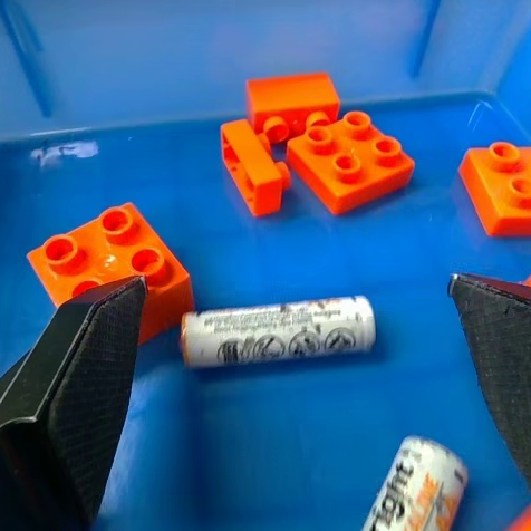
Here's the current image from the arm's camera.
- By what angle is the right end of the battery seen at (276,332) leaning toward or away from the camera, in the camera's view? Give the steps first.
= Ends: right (374,319); left (181,345)
Axis, left to right (right, down, forward): x=0.98, y=-0.12, z=0.12
Result: Away by 8°
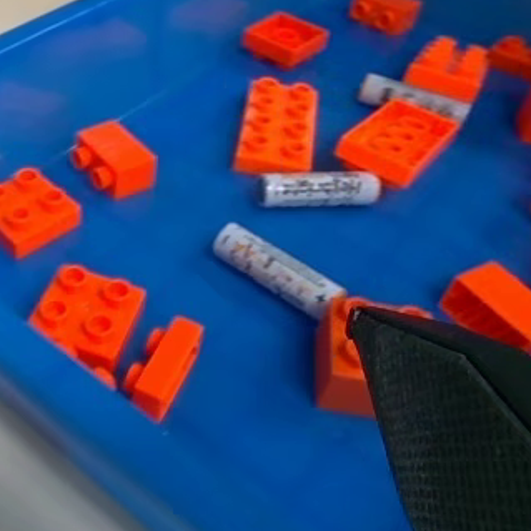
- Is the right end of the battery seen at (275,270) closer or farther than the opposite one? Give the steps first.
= Ends: right (335,308); left (218,234)
Axis, left to right (right, down, forward): x=0.80, y=0.53, z=-0.29
Result: Closer
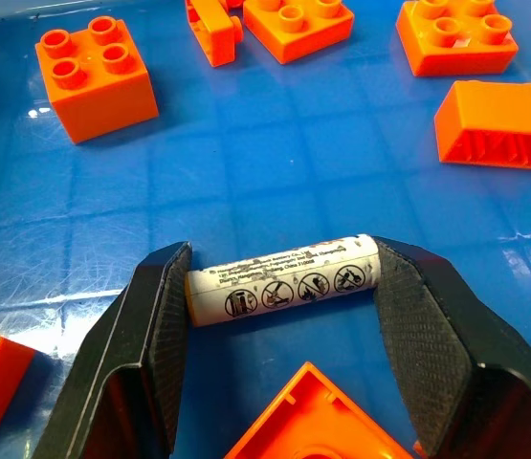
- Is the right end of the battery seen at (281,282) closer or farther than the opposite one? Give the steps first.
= Ends: right (380,257); left (188,304)
Axis, left to right (right, down, forward): x=0.95, y=-0.22, z=0.20
Result: Farther
